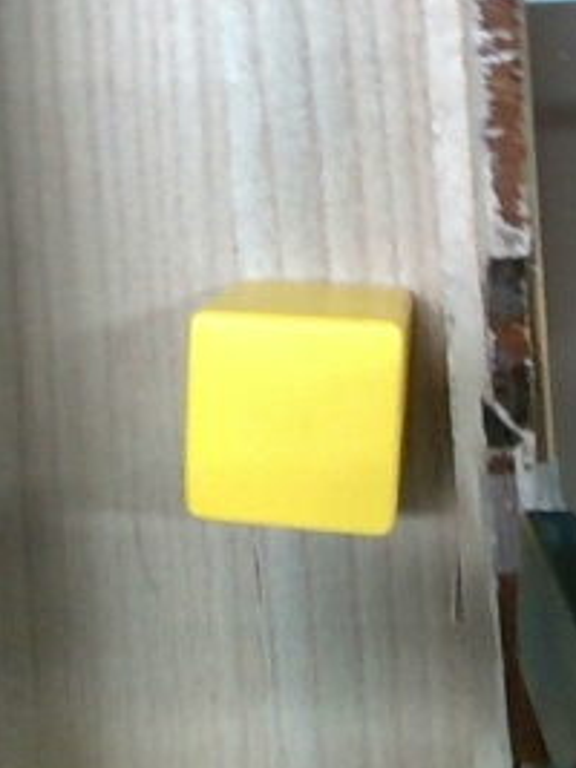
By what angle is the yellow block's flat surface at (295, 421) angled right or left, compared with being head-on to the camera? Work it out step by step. Normal (right, down, forward): (-0.18, 0.25, -0.95)
Result: 10 degrees left
